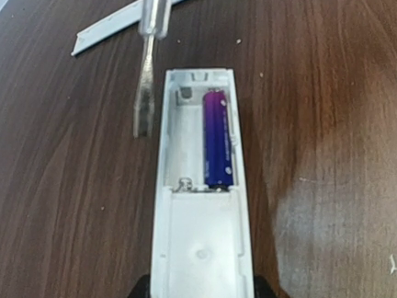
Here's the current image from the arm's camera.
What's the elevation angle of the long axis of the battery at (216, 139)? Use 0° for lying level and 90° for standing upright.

5°

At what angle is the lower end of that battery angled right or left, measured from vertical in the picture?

4° right

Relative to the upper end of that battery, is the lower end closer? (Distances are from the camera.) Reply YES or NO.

YES

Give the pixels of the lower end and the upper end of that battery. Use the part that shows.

(219, 189) and (213, 90)

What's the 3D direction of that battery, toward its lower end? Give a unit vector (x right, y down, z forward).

[0.02, 0.82, -0.57]

